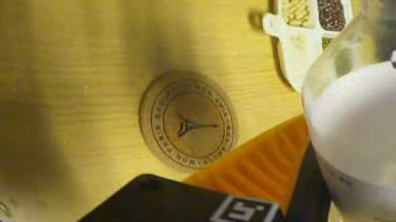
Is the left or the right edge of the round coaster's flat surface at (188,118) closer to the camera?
left
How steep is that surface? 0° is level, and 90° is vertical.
0°
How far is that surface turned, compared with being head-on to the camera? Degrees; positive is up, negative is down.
2
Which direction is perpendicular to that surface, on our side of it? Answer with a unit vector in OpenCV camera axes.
x=0.60, y=-0.05, z=-0.80
